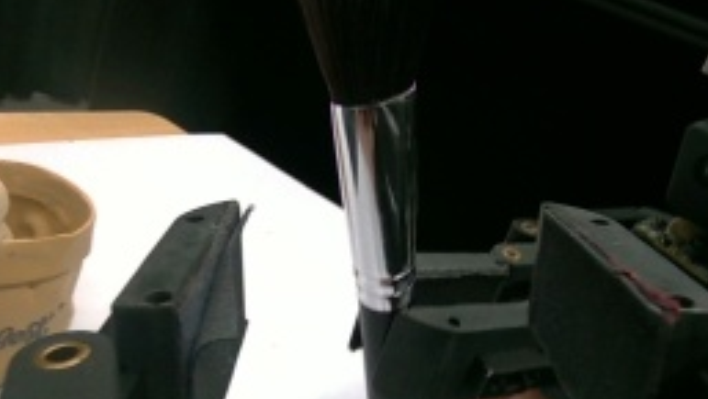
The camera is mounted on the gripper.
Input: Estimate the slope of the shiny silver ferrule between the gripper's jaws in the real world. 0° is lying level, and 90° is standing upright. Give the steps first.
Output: Ends: upper (373, 89); lower (387, 309)
Axis, lower to upper (right, down, forward): x=-0.08, y=-0.84, z=-0.54
Up: x=0.38, y=-0.86, z=-0.33
Result: 61 degrees
